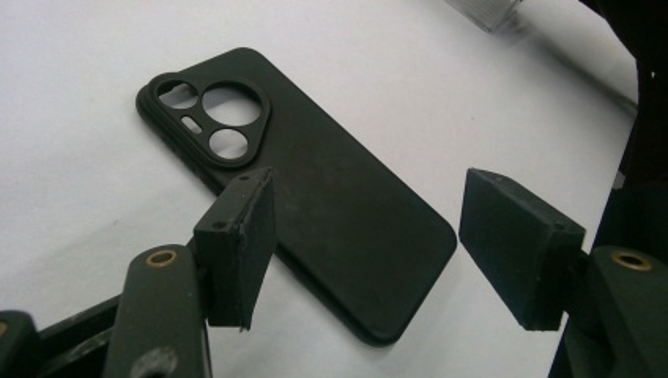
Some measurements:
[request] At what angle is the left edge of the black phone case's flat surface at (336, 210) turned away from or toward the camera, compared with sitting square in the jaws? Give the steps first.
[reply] Normal (right, down, forward): (0.30, -0.48, -0.83)
Line between the fingertips: (1.00, 0.01, 0.00)
Result: Toward by 18°
